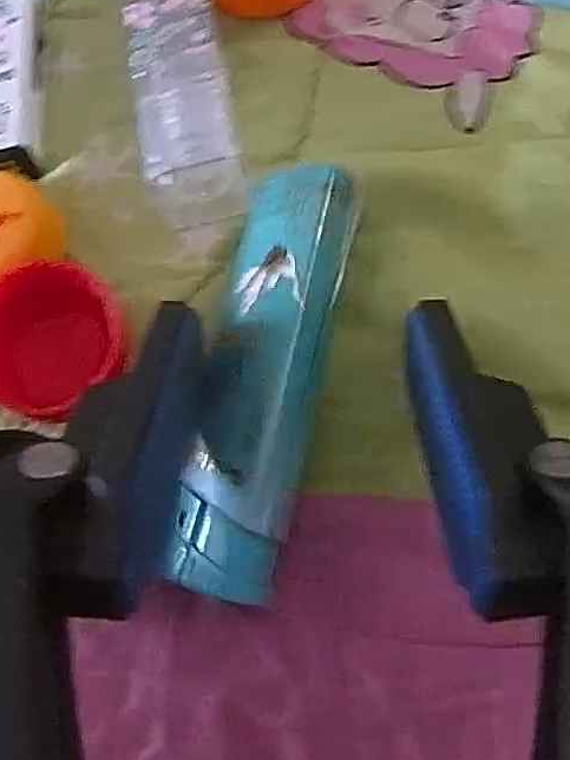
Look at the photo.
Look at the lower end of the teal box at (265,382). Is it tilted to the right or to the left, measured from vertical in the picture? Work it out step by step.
Ends: lower (214,599); upper (316,162)
Result: To the left

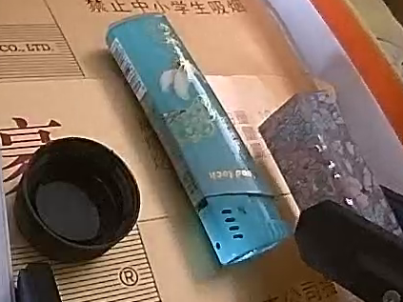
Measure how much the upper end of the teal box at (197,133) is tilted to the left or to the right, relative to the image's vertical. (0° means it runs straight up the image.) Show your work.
Ends: upper (128,14); lower (258,255)
Result: 28° to the left

